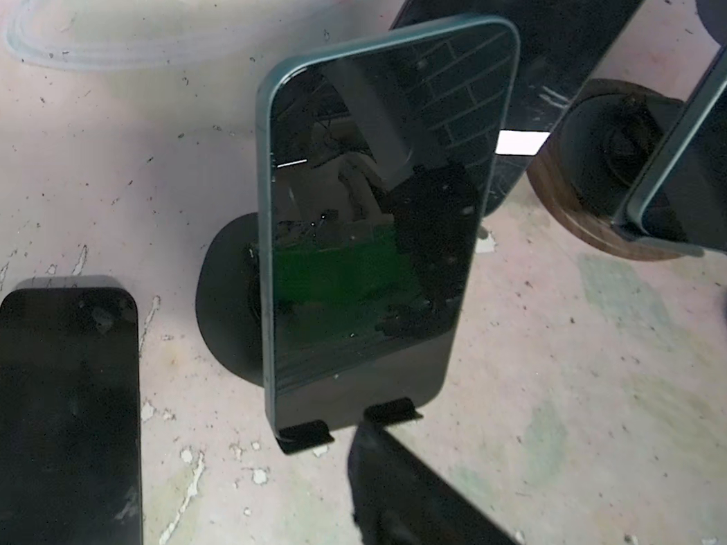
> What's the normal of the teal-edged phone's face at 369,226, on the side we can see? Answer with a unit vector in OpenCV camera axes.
(0.51, 0.59, -0.62)
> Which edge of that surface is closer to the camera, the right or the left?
the left edge
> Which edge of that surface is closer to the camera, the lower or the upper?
the upper edge
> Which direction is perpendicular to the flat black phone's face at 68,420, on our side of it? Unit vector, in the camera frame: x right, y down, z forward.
(0.39, -0.13, -0.91)
